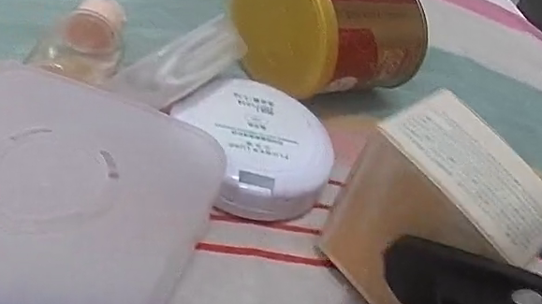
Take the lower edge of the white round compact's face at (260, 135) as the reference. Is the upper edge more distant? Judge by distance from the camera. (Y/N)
Y
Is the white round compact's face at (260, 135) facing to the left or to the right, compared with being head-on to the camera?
Right.
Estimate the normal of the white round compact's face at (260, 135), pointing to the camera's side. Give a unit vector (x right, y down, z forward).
(0.30, -0.71, -0.64)
